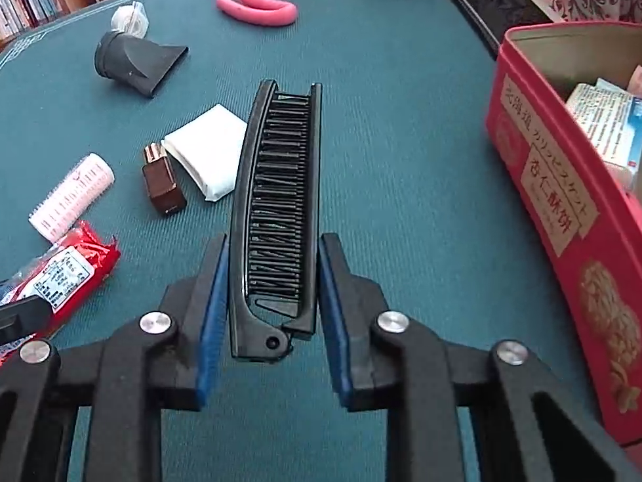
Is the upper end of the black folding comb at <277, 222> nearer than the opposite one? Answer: No.
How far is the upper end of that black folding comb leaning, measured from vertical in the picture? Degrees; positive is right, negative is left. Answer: 3
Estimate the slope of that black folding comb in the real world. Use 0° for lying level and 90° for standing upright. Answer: 5 degrees.
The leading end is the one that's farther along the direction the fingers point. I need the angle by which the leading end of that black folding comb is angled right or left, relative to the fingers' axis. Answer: Right by 4 degrees.
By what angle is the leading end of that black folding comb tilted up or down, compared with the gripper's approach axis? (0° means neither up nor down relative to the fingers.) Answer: Up by 35 degrees.
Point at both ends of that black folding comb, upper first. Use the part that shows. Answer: <285, 80> and <269, 363>
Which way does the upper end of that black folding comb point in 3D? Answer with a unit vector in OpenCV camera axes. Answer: (-0.01, -0.90, 0.44)
